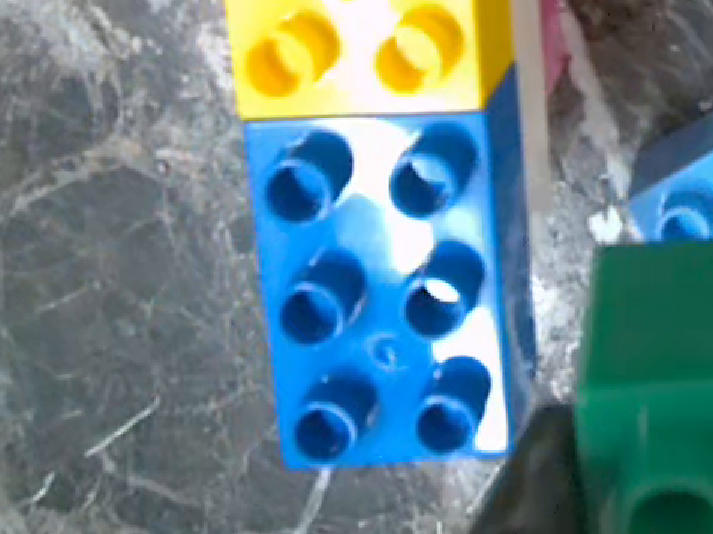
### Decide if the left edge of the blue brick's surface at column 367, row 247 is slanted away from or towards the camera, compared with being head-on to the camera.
Away

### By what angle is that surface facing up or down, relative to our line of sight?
Down by 28 degrees

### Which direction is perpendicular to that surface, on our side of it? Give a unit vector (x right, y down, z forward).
(-0.25, 0.47, -0.84)

